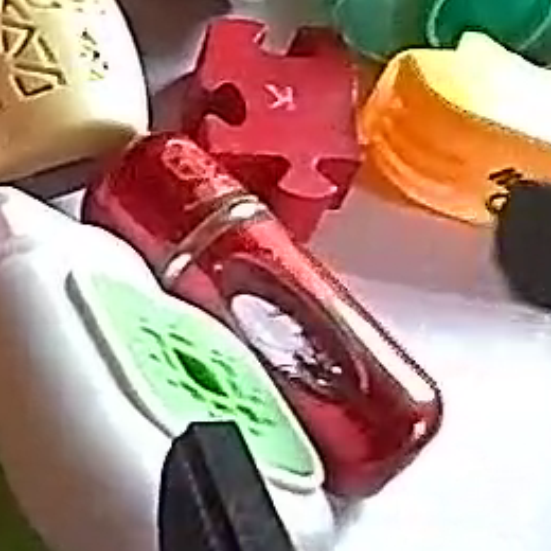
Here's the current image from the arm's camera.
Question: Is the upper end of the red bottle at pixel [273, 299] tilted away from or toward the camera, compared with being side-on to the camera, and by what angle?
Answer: Away from the camera by 9°.

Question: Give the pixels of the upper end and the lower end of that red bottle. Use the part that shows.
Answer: [127, 146] and [417, 453]

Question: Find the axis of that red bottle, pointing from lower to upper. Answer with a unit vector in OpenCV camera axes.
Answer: [-0.69, -0.71, 0.16]

